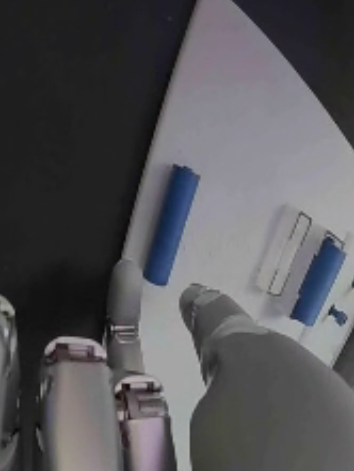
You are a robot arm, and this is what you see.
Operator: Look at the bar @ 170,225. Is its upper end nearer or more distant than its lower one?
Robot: nearer
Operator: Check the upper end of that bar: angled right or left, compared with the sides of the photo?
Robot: right
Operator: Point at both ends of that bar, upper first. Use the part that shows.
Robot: 187,166 and 153,284
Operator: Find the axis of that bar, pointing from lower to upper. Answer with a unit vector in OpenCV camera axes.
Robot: (0.34, -0.92, -0.16)
